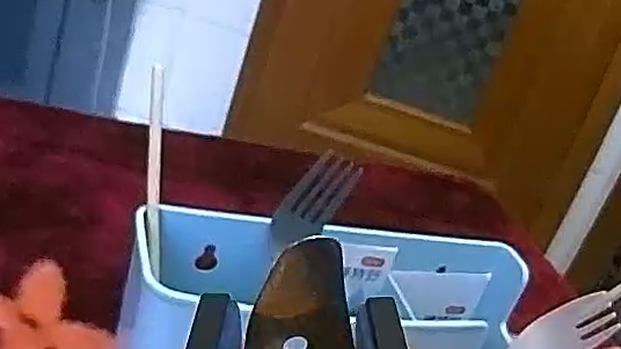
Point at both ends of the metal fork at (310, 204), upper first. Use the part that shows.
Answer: (354, 160) and (266, 248)
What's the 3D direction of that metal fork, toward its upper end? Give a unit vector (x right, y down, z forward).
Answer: [0.68, -0.69, -0.25]
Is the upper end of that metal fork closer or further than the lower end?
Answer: Closer.
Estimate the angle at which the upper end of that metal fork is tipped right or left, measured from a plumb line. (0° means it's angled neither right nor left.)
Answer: Right by 23°.
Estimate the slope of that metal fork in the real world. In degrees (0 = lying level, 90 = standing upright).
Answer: 65°.
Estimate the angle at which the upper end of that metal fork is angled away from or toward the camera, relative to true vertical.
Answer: Away by 11°.
